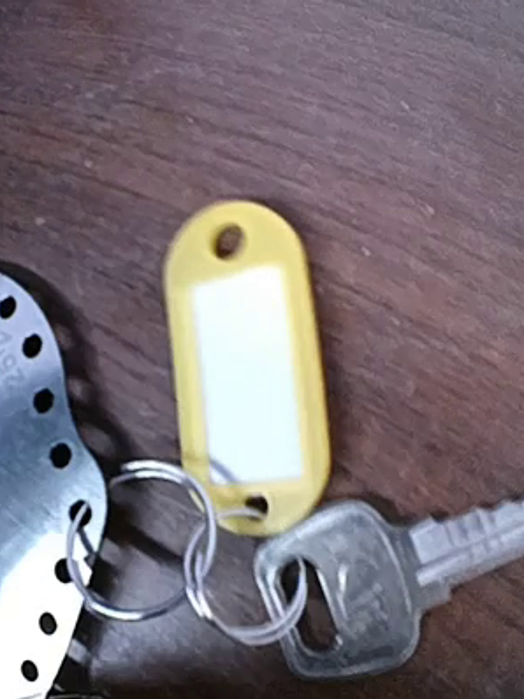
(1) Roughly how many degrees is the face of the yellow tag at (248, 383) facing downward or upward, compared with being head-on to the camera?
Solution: up by 6 deg
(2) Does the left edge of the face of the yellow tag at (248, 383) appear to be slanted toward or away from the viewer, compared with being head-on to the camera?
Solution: away
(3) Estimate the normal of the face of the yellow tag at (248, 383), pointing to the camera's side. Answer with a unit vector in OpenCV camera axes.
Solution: x=-0.23, y=-0.16, z=-0.96
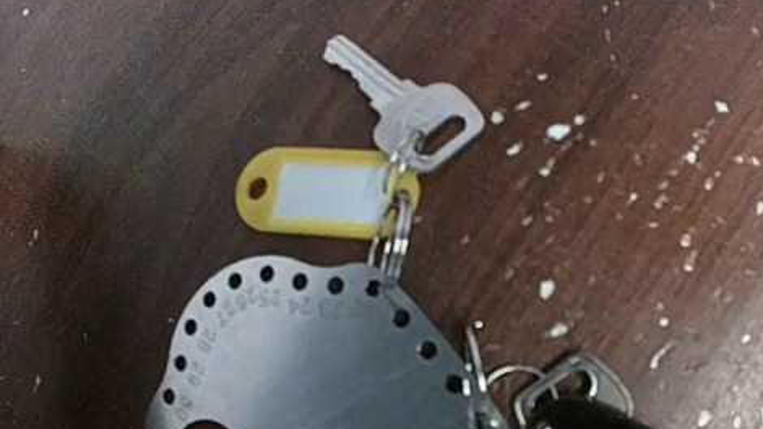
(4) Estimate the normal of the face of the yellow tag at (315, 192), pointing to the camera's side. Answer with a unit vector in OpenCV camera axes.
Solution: x=-0.26, y=-0.26, z=-0.93
